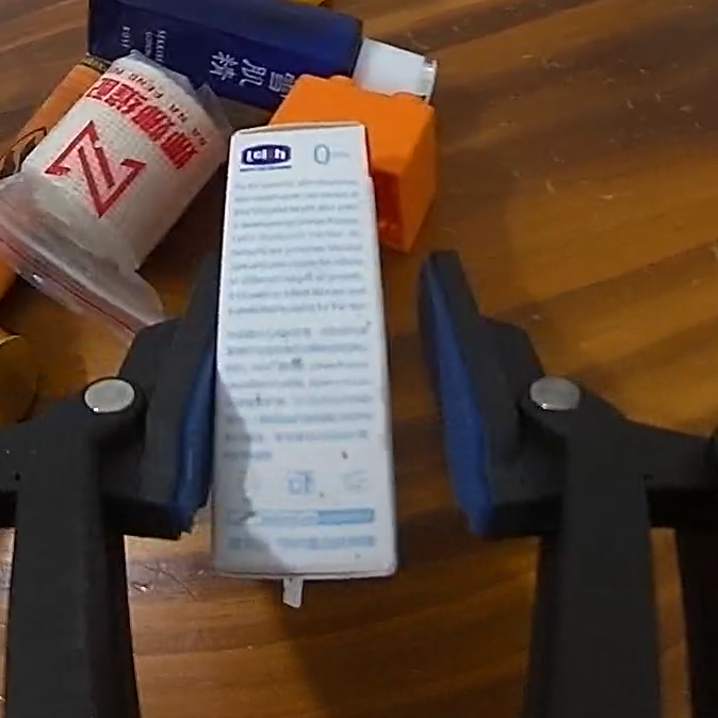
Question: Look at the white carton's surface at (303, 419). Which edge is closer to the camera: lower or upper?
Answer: Lower

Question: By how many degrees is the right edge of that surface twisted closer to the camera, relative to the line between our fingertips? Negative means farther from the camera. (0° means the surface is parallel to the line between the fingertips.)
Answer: 4

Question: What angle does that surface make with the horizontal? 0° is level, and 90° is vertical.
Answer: 5 degrees

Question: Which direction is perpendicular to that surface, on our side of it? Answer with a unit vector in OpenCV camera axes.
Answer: x=-0.03, y=-0.30, z=-0.95

